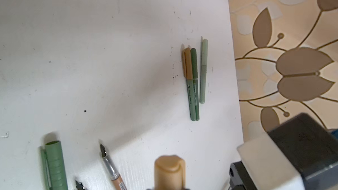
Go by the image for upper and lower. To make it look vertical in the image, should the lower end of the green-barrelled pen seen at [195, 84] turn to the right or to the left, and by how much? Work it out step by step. Ends: lower [197, 120]; upper [193, 48]
Result: turn it 3° left
